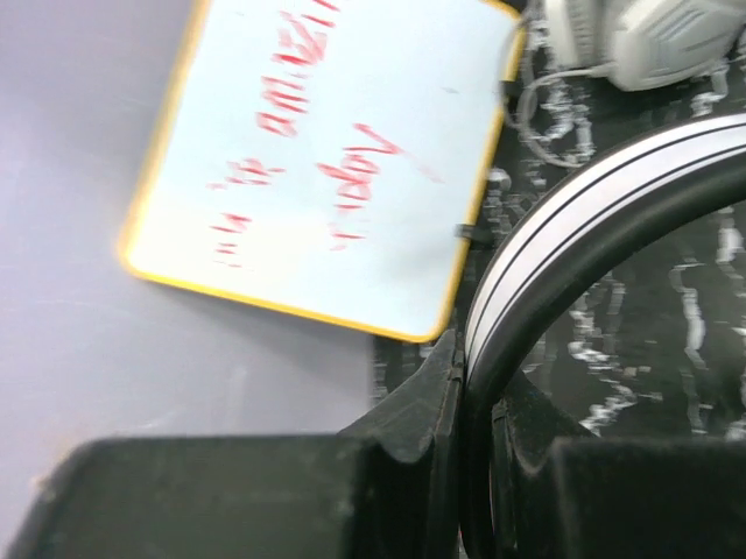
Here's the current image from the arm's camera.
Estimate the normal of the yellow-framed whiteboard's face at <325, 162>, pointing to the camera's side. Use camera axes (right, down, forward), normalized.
[0.16, 0.06, -0.99]
